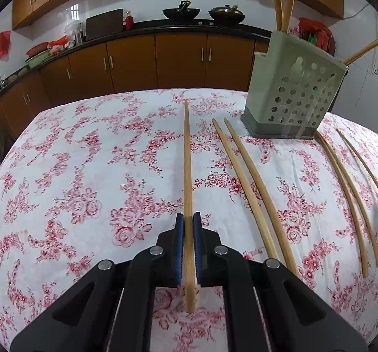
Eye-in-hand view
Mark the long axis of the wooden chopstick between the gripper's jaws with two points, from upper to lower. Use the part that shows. (x=186, y=100) and (x=190, y=313)
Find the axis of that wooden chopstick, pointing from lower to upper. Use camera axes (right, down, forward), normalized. x=-0.02, y=-0.77, z=0.64
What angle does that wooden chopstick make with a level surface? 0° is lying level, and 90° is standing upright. 2 deg
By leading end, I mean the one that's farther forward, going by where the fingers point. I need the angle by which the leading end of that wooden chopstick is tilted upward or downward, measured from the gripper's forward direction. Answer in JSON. {"direction": "up", "degrees": 35}
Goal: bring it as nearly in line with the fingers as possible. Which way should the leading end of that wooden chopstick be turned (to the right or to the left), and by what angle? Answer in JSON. {"turn": "right", "degrees": 1}
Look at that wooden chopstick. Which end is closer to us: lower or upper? lower
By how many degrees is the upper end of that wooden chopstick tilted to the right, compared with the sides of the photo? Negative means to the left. -1
